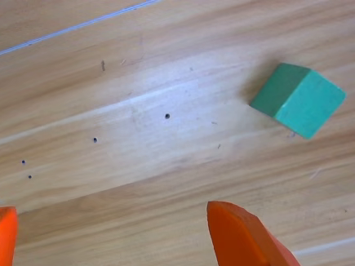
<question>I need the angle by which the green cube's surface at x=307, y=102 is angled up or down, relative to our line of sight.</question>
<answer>17 degrees down</answer>
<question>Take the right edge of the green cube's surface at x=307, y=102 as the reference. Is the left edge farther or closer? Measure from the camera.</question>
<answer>closer</answer>
